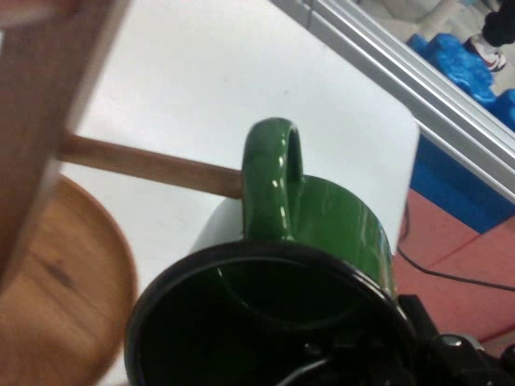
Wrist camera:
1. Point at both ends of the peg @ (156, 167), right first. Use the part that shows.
(243, 186) and (60, 146)
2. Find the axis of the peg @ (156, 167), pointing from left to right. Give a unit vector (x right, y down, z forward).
x=0.95, y=0.20, z=-0.22
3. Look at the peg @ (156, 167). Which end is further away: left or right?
Left.
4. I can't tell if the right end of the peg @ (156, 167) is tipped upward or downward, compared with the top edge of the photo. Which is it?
Down.
